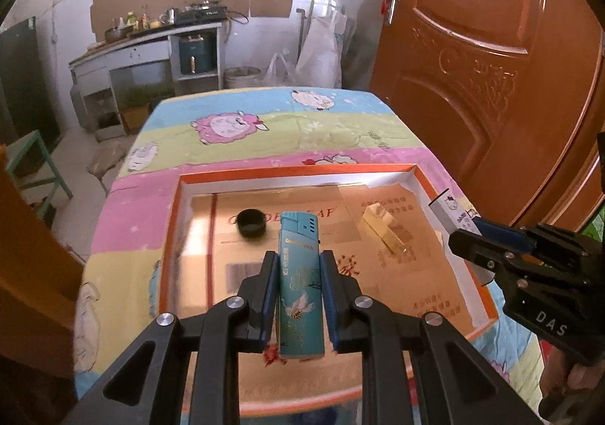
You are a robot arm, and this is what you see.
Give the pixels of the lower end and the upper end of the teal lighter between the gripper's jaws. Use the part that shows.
<301, 358> and <298, 211>
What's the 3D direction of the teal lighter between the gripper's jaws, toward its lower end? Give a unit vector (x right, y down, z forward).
[0.02, 0.85, -0.52]
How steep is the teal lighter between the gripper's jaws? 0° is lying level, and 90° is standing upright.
8 deg
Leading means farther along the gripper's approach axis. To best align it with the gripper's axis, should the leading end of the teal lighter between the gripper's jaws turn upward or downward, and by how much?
turn it 40 deg down
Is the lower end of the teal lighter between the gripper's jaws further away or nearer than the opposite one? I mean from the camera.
nearer
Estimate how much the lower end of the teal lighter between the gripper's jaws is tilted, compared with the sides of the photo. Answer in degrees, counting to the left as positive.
-1
